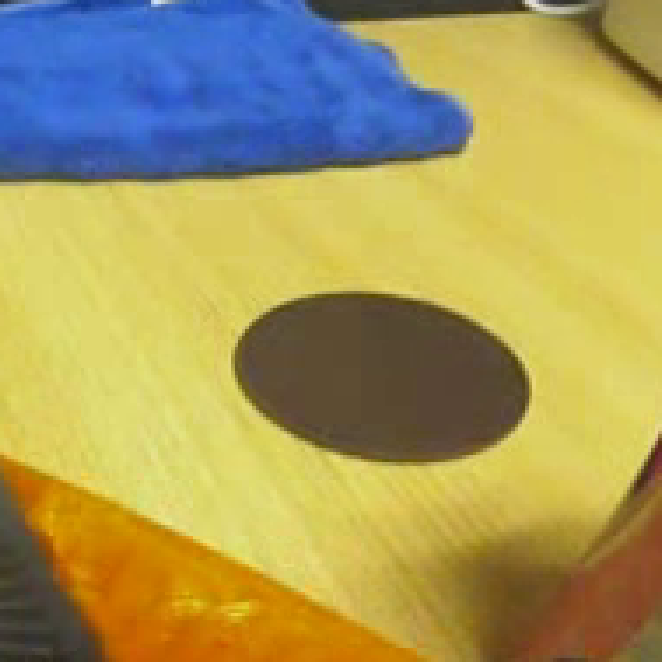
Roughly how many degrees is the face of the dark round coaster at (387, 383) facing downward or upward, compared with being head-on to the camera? 53° upward
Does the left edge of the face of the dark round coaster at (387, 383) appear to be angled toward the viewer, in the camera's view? Yes
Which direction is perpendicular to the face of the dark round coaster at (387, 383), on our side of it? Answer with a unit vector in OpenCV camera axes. x=0.17, y=-0.81, z=-0.56
